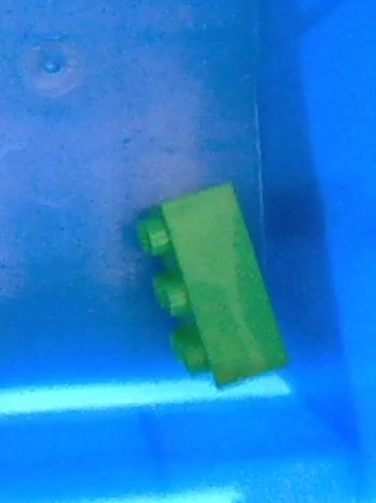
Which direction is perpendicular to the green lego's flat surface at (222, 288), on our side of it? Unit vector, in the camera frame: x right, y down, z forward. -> x=0.12, y=0.00, z=-0.99
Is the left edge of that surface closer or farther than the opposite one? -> Closer.
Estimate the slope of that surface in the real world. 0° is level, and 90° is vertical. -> 6°.
